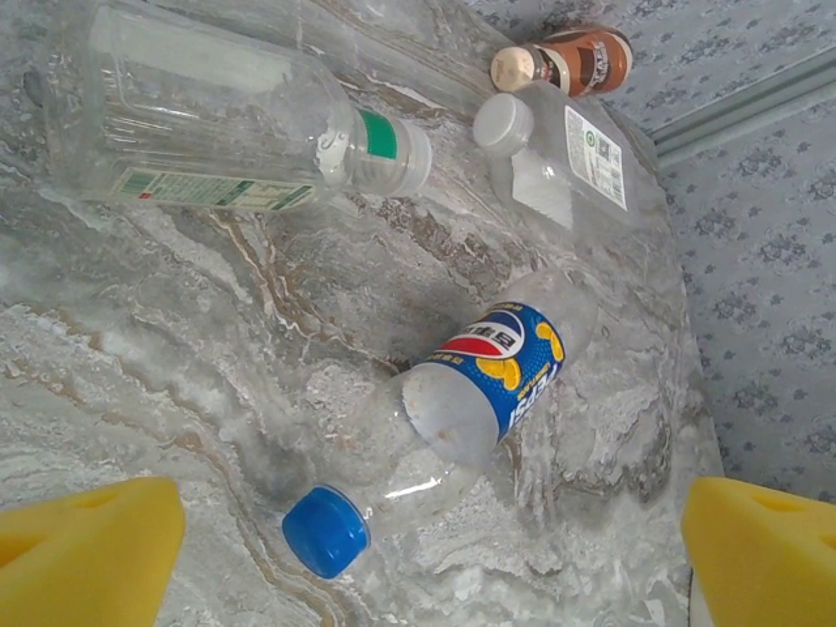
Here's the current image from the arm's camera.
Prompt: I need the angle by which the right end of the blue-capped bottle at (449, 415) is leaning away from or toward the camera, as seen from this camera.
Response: 40 degrees away from the camera.

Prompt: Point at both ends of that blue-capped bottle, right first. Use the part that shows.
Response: (588, 281) and (299, 559)

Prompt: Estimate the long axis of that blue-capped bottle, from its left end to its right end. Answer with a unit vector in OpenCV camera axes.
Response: (0.64, -0.45, 0.63)

